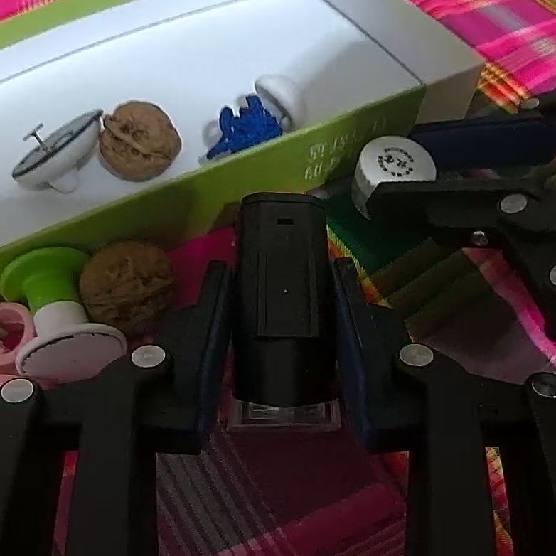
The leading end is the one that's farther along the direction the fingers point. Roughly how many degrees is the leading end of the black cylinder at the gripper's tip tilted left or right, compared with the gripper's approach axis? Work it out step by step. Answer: Ends: upper (286, 192); lower (284, 410)
Axis, lower to upper (right, down, forward): (0.02, -0.92, 0.40)
Fingers: (-0.01, -0.51, 0.86)
Result: Right by 1 degree.
